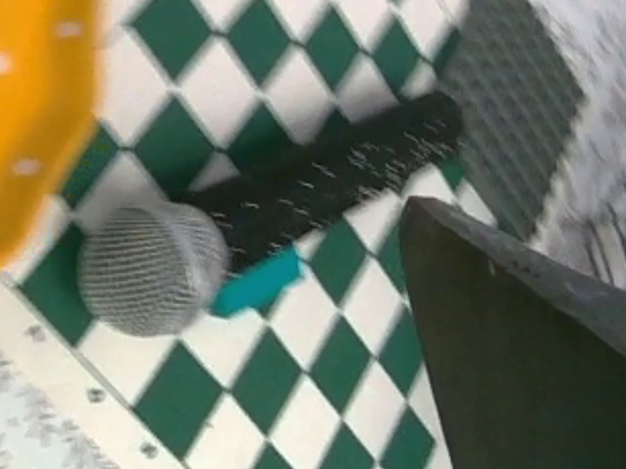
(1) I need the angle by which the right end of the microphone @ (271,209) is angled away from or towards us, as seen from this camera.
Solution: Away by 49 degrees
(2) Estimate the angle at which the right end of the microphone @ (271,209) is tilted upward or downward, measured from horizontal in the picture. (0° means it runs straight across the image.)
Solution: Up by 28 degrees
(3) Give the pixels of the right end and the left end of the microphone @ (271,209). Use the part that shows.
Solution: (460,110) and (85,305)
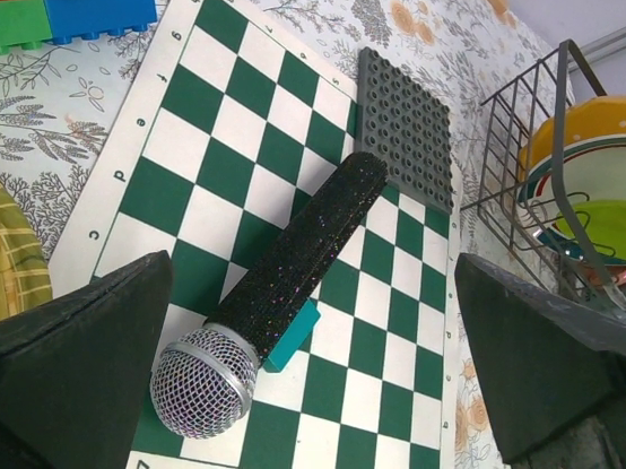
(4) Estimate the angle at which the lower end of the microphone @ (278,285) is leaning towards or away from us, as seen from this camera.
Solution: Towards by 40 degrees
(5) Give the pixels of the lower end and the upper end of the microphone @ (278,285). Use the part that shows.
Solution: (170,431) and (374,155)
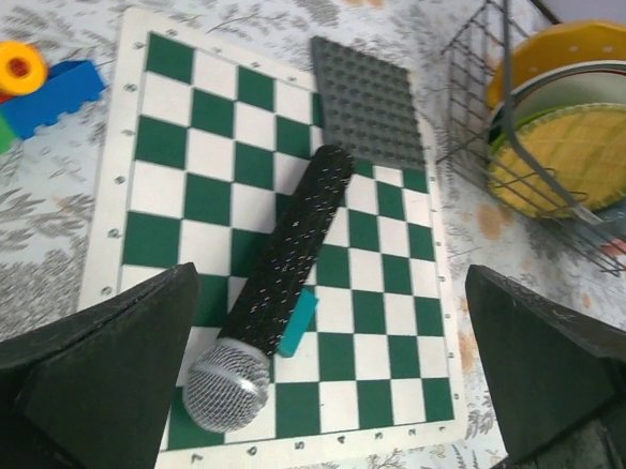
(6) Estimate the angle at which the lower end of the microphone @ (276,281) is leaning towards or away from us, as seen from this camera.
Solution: Towards by 30 degrees
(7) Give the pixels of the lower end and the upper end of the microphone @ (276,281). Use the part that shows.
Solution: (206,430) and (340,148)
